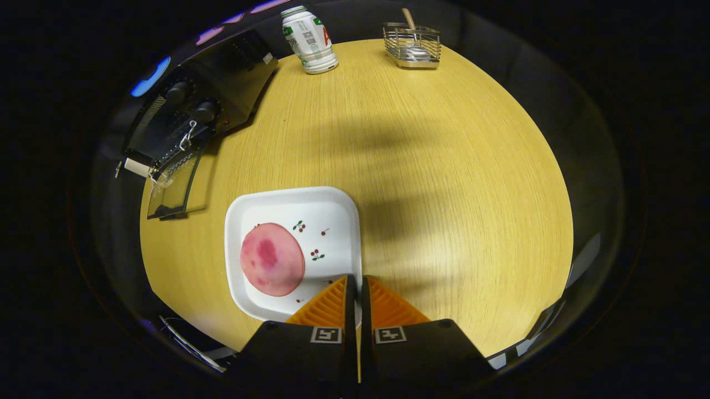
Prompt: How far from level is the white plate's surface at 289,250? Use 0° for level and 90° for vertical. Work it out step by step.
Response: Normal (right, down, forward): x=-0.15, y=-0.24, z=-0.96
Up: x=-0.19, y=-0.23, z=-0.95
Result: 2 degrees

